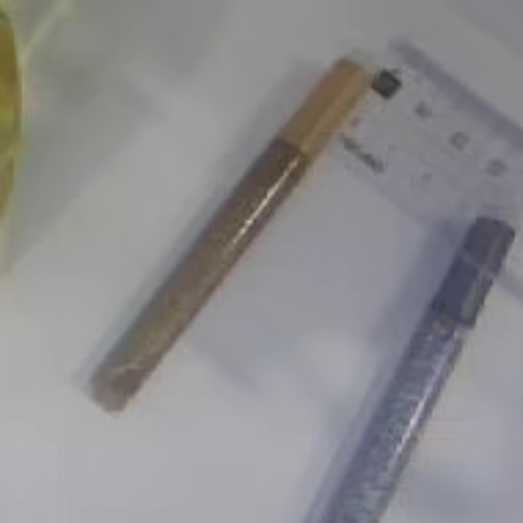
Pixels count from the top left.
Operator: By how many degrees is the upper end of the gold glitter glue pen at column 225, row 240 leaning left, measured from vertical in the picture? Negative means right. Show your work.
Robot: Ends: upper column 360, row 64; lower column 98, row 404
Result: -38
